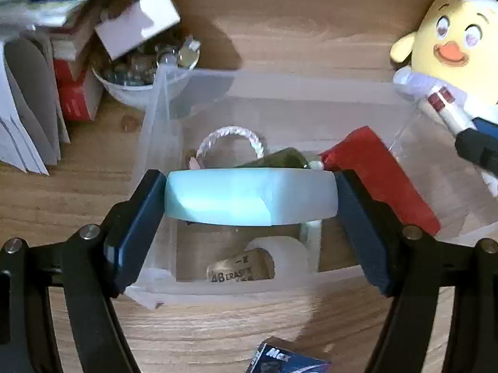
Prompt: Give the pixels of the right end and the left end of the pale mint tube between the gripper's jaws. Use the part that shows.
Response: (337, 195) and (164, 194)

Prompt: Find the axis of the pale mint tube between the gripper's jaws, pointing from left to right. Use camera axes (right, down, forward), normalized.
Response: [1.00, 0.01, 0.06]

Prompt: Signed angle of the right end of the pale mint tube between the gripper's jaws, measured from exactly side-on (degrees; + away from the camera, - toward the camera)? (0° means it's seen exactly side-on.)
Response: 4

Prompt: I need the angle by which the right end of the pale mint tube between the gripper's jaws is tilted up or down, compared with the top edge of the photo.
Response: 0 degrees

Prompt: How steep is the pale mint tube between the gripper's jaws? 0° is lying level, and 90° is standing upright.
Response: 4 degrees

